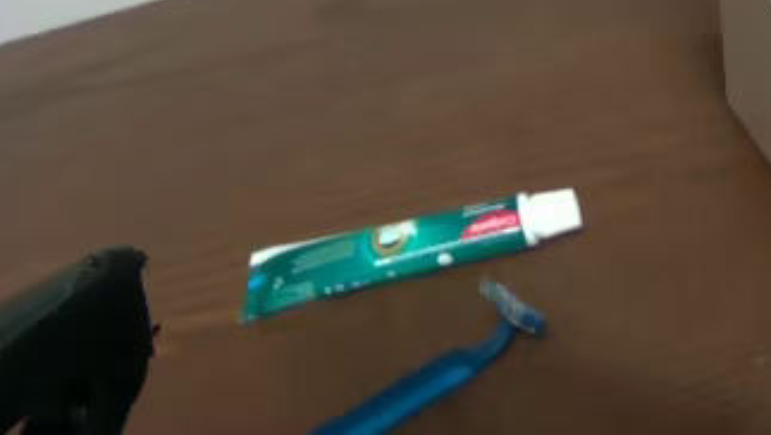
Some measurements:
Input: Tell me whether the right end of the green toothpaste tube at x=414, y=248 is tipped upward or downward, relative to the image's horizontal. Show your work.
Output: Ends: right x=580, y=208; left x=238, y=290
Result: up
